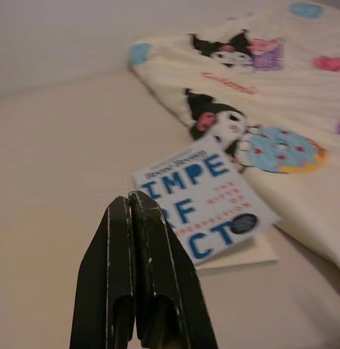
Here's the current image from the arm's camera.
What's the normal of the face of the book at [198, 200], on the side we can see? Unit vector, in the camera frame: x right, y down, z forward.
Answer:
x=-0.26, y=-0.68, z=-0.68
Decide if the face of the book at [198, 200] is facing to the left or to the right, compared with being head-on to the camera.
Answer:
left
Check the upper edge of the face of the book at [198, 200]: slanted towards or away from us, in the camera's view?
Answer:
away
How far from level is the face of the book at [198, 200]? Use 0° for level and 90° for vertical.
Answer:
12 degrees
